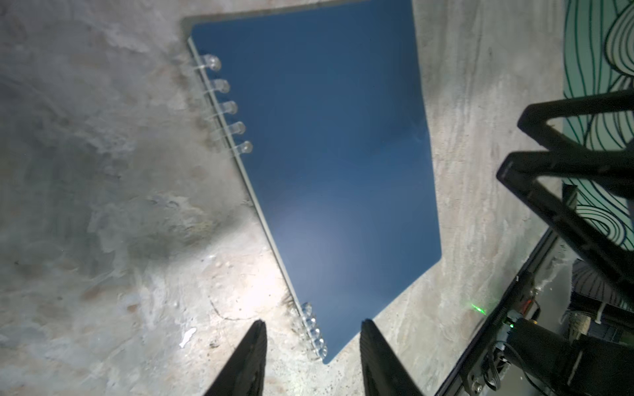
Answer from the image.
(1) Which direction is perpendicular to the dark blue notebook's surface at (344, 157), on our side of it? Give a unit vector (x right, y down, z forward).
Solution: x=0.49, y=0.15, z=-0.86
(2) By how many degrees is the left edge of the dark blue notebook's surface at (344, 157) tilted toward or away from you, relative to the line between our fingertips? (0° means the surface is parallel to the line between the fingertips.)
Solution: 28 deg toward
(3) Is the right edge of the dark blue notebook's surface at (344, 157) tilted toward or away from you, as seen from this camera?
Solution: away
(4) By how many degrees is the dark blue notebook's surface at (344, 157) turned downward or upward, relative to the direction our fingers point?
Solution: 16 deg up
